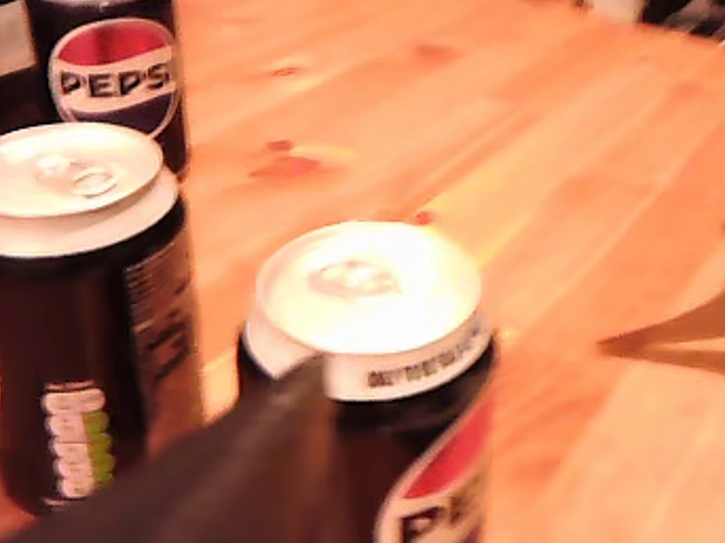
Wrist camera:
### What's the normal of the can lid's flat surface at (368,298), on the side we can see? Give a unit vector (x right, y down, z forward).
x=-0.01, y=-0.83, z=-0.56

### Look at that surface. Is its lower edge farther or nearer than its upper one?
nearer

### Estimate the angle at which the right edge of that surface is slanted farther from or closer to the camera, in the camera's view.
1° closer to the camera

